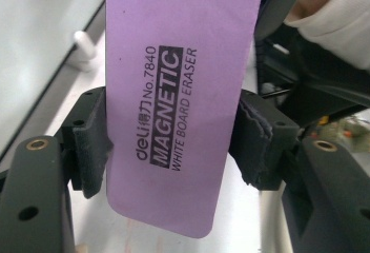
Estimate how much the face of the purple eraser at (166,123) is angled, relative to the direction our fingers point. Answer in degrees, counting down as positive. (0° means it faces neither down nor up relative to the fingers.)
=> 0
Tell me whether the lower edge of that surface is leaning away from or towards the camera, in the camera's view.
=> Away from the camera
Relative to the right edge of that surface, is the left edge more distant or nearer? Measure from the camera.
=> More distant
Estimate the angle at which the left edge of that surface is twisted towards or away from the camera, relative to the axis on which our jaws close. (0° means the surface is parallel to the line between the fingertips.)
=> 15 degrees away from the camera
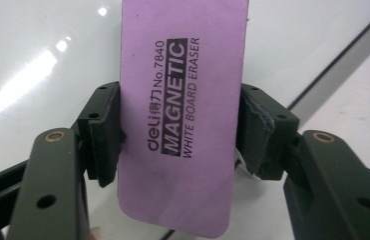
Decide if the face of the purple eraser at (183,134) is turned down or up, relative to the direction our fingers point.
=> Up
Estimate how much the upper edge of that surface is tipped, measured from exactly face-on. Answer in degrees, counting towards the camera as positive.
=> 10
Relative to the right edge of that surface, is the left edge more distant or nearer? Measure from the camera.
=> More distant
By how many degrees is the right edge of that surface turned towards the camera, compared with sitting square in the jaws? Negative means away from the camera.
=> 15
